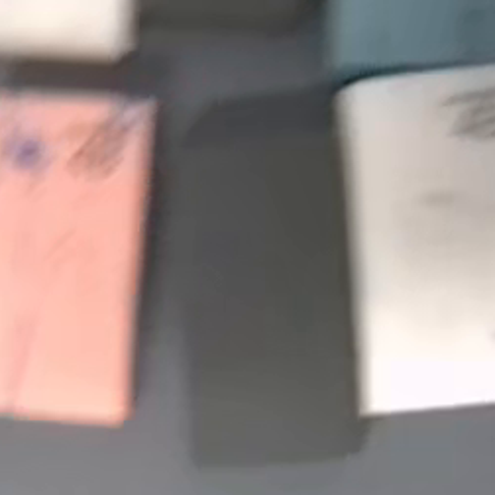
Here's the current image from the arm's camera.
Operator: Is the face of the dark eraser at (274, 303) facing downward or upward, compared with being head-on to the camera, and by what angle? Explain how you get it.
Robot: Normal (right, down, forward): (0.00, -0.10, -1.00)
Result: 3 degrees up
